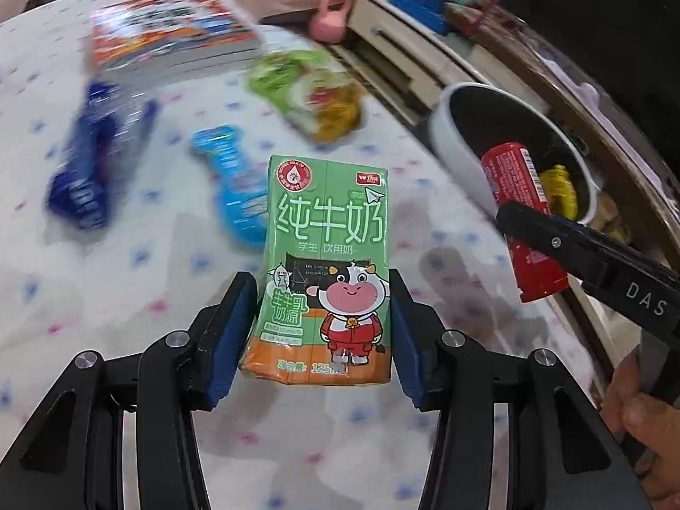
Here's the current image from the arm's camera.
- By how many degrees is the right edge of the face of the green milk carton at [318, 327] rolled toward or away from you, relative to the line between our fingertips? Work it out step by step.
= Normal (right, down, forward): (0.19, -0.40, -0.89)
Line between the fingertips: (1.00, 0.00, 0.09)
Result: 6 degrees away
